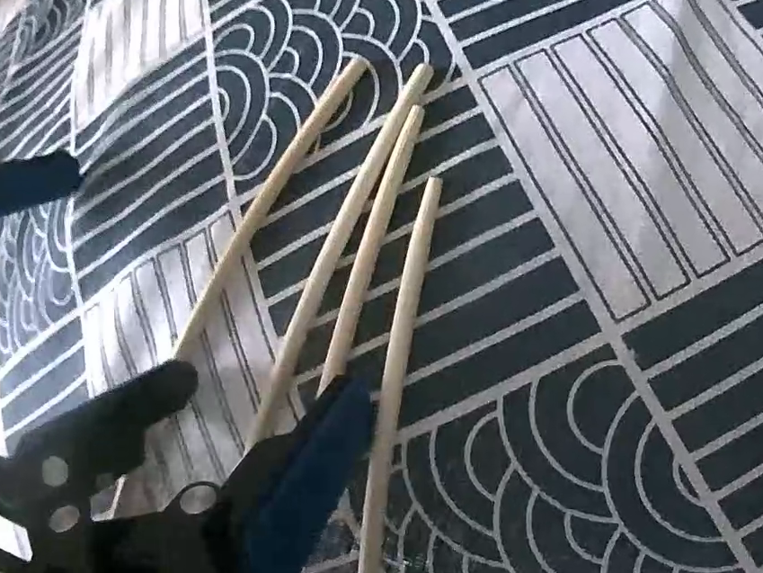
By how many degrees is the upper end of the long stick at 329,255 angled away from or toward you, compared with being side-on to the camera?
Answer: 3° away
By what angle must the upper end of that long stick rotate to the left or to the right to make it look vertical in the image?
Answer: turn it 24° left
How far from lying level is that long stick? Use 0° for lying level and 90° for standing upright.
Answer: 1°
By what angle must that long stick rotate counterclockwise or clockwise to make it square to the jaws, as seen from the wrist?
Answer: turn it 24° CCW
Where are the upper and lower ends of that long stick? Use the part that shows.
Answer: 426,65 and 253,453
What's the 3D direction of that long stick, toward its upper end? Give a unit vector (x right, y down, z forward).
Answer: [0.41, -0.91, 0.03]
